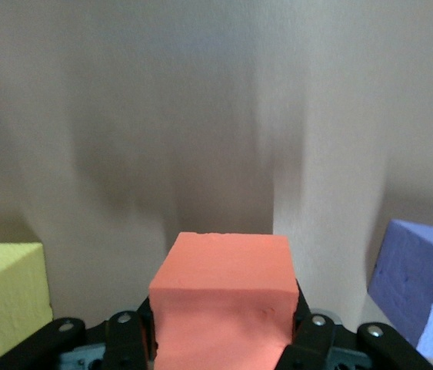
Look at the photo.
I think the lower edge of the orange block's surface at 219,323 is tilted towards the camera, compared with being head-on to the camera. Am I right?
No

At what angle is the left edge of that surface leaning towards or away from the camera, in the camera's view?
5° away

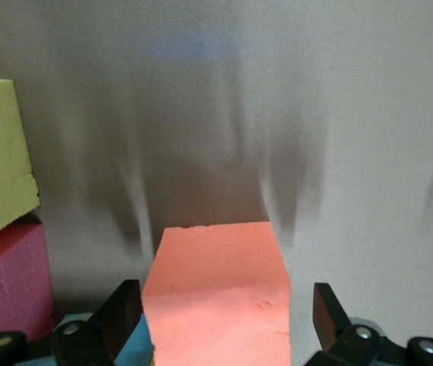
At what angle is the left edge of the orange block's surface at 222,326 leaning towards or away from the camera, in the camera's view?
3° towards

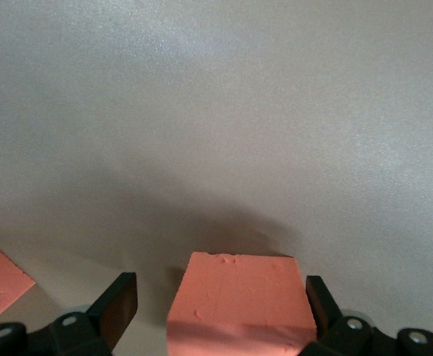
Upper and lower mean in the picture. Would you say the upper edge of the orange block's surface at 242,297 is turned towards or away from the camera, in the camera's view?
Away

